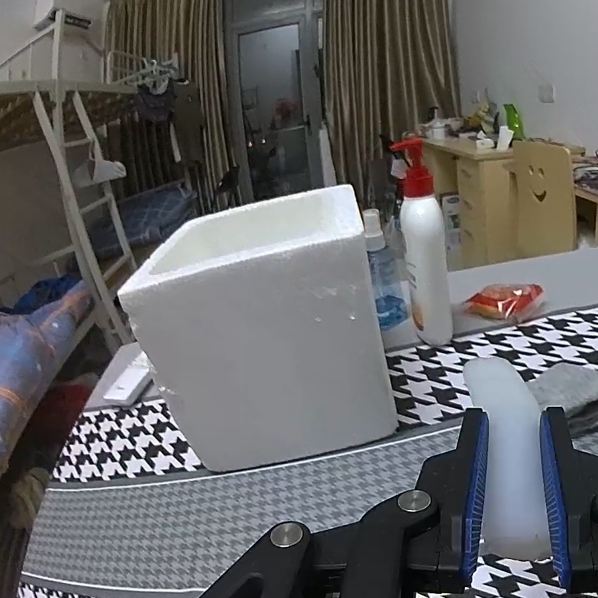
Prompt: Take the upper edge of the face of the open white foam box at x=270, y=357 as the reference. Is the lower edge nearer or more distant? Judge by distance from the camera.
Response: More distant.

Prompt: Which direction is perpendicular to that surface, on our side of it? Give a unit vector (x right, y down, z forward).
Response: x=-0.04, y=0.42, z=-0.91

